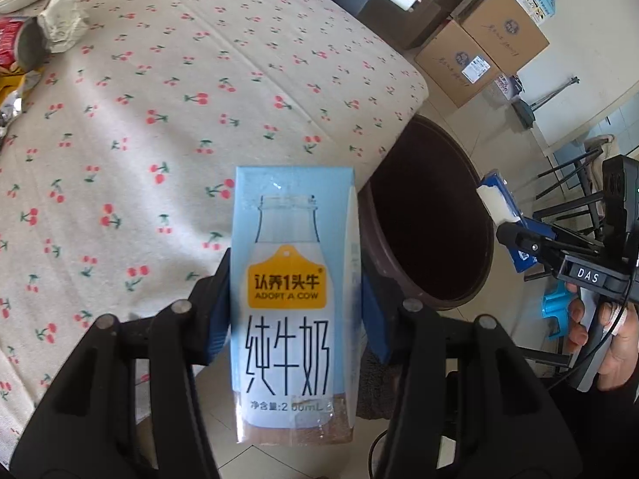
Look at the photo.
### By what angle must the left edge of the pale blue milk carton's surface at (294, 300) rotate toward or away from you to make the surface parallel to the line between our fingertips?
Turn it away from me by 2 deg.

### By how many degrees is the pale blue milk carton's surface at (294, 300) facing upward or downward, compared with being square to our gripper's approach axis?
Upward by 37 deg.

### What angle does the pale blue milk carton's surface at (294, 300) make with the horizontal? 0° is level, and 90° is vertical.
19 deg.

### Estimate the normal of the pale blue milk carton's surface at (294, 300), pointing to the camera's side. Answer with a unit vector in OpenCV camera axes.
[0.14, -0.19, -0.97]

